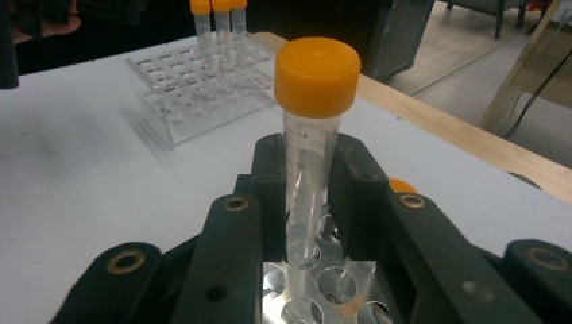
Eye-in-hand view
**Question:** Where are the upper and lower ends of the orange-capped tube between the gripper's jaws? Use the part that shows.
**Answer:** (318,38) and (299,266)

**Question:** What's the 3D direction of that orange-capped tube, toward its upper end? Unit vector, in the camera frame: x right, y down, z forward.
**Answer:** (0.00, -0.68, -0.73)

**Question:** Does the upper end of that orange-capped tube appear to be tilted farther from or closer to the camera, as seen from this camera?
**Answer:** closer

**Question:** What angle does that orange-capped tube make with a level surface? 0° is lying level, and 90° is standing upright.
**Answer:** 85 degrees

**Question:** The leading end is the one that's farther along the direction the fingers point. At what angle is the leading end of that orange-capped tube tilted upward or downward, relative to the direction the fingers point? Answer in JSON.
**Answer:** {"direction": "down", "degrees": 61}

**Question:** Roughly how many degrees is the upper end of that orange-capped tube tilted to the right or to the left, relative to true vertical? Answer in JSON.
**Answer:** {"direction": "left", "degrees": 2}

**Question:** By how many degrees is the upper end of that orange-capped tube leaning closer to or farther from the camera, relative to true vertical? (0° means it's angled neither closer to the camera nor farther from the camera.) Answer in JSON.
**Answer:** {"direction": "closer", "degrees": 5}

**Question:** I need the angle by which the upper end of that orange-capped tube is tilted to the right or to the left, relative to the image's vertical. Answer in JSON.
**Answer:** {"direction": "right", "degrees": 5}

